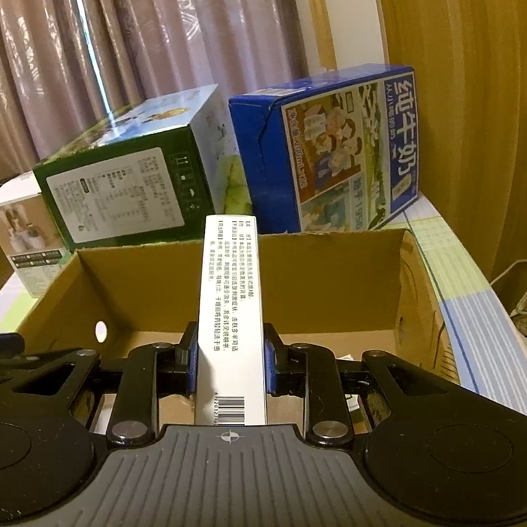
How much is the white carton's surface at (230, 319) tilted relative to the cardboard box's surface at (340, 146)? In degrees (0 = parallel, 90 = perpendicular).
70°

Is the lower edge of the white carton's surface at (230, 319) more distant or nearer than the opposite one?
Nearer

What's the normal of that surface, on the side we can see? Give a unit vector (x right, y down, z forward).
x=0.08, y=-0.63, z=-0.77

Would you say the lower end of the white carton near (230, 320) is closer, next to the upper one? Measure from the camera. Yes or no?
Yes

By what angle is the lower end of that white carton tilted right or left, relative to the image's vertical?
Left by 2°

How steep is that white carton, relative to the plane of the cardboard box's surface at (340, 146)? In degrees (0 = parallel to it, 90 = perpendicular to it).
50°

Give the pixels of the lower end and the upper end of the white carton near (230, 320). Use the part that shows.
(226, 425) and (233, 215)

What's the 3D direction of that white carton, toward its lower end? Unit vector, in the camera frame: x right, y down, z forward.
x=0.04, y=0.77, z=-0.63

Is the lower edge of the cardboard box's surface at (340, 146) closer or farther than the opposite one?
Farther

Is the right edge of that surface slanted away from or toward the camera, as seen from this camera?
Away

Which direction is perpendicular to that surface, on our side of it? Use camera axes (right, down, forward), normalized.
x=0.60, y=0.39, z=-0.70

